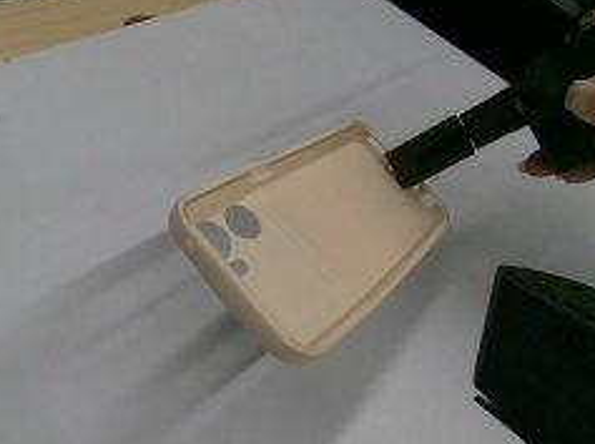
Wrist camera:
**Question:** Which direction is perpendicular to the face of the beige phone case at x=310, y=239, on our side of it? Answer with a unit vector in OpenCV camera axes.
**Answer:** (0.55, -0.58, -0.60)

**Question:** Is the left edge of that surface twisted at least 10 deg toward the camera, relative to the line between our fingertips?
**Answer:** Yes

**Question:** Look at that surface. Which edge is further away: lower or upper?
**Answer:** The upper edge

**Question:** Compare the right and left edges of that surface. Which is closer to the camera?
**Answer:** The left edge

